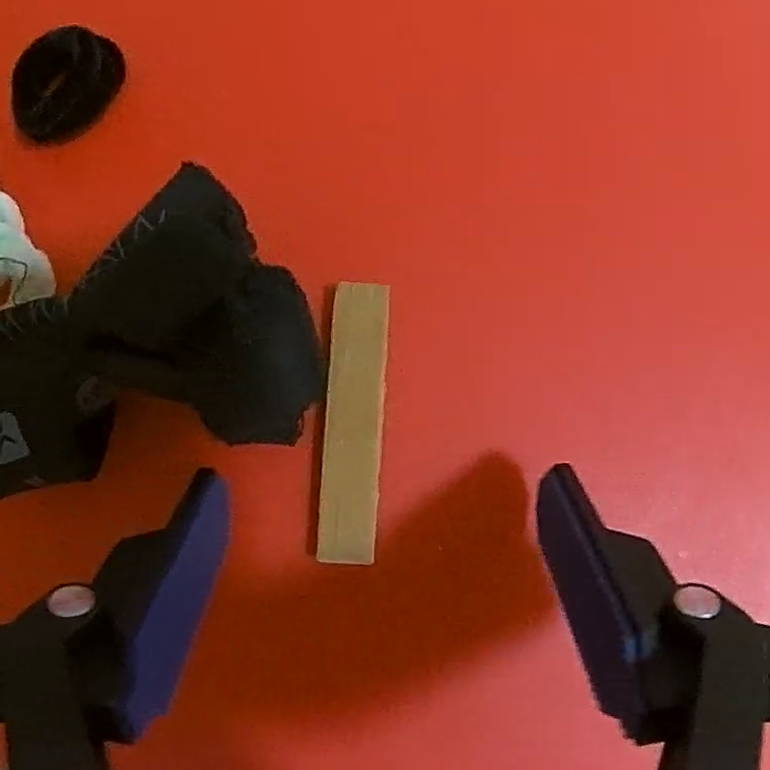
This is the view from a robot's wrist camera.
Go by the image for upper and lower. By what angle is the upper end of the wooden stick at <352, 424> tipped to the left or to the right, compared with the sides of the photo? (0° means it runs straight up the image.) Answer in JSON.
{"direction": "right", "degrees": 3}
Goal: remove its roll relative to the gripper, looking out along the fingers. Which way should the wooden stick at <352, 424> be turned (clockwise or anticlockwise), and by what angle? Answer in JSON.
{"turn": "anticlockwise", "degrees": 3}
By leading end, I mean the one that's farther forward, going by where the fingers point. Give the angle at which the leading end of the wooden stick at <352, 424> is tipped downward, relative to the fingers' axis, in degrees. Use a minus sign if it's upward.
-60
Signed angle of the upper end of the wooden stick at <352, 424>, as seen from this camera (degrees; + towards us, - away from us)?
-7
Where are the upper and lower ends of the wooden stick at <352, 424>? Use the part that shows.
<360, 283> and <345, 563>
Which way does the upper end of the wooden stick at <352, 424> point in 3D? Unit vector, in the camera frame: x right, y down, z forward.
x=0.04, y=-0.98, z=0.18
